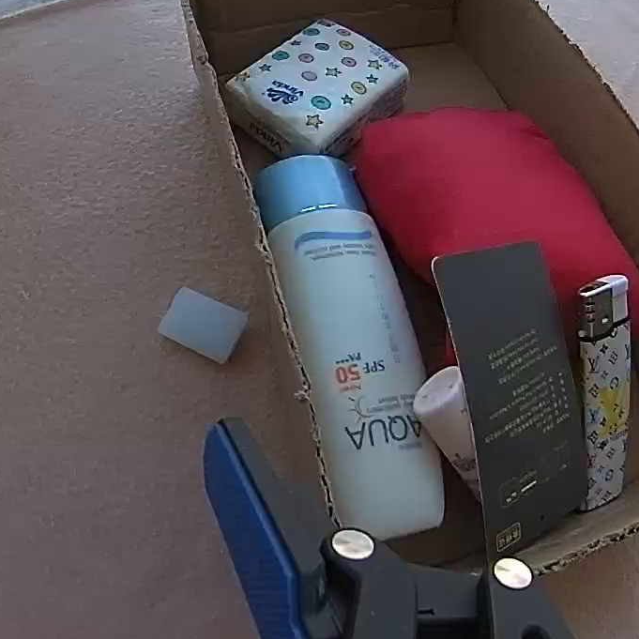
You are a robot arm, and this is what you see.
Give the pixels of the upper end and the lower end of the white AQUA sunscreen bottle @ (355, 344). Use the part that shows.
(295, 154) and (393, 538)
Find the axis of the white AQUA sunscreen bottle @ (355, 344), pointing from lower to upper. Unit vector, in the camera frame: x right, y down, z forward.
[-0.24, -0.89, 0.39]
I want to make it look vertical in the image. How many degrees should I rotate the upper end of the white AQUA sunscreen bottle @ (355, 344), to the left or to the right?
turn it to the right by 14 deg
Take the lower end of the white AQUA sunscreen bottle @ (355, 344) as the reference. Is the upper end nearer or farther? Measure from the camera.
farther
